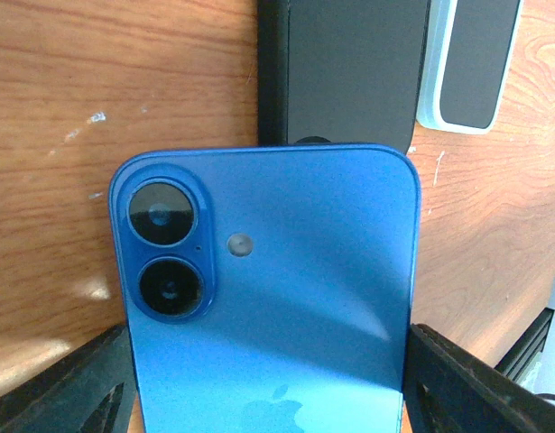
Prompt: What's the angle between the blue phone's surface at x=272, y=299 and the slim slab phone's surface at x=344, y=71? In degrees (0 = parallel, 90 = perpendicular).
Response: 37°

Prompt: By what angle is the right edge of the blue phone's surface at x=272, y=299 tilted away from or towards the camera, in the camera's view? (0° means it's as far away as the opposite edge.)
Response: away by 4°

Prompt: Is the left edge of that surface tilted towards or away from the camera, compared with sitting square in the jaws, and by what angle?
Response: towards by 3°

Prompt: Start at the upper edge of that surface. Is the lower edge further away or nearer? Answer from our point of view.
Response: further away

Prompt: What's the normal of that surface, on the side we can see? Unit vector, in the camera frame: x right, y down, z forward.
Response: (0.07, 0.23, -0.97)

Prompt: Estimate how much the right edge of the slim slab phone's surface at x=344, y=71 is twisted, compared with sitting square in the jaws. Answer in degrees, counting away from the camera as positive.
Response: 39

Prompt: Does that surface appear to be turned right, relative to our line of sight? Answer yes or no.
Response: yes

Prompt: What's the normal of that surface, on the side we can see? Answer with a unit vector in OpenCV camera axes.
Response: (0.65, 0.23, -0.72)

